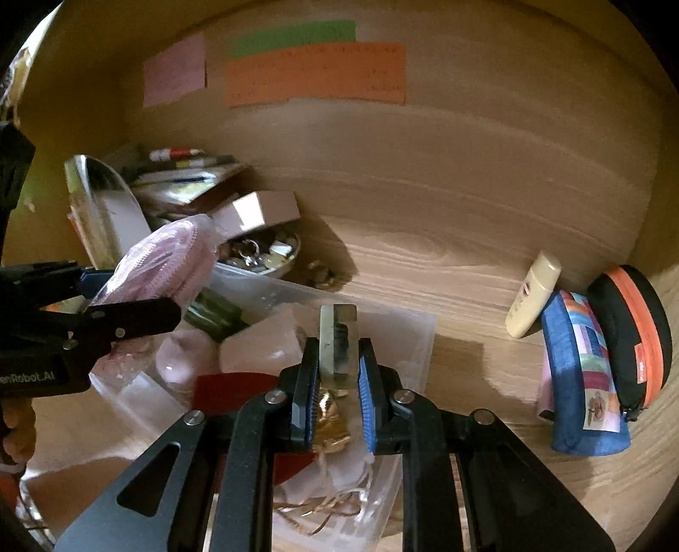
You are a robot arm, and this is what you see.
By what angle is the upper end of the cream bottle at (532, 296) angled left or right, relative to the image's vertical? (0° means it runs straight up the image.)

25° right

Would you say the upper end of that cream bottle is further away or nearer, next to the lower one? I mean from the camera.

Nearer

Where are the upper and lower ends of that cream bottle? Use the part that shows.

(550, 254) and (511, 336)

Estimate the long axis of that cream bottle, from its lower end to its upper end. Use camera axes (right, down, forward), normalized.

x=-0.01, y=-0.82, z=-0.58

